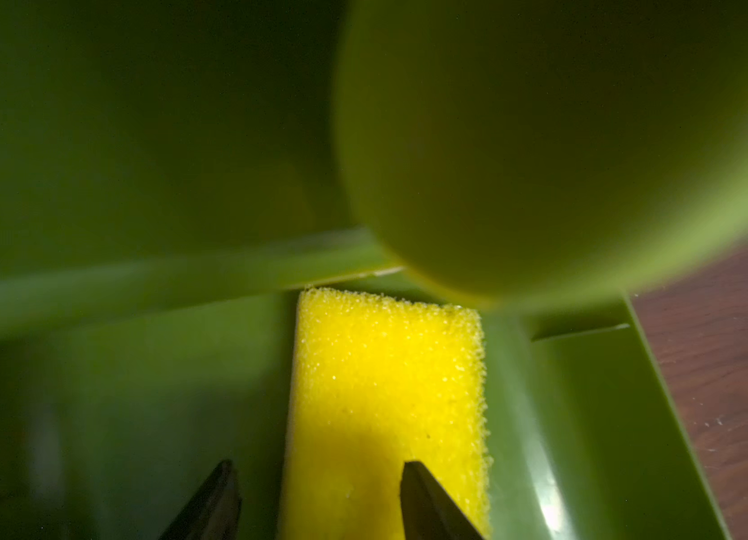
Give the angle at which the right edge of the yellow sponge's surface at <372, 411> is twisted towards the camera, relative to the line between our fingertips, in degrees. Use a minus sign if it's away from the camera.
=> -7
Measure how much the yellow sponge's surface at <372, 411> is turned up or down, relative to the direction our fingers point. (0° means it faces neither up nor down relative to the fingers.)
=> 38 deg up.
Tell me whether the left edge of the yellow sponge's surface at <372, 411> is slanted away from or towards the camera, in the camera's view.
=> Towards the camera.
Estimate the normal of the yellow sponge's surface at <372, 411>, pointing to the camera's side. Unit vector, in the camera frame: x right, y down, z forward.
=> (0.31, -0.24, -0.92)
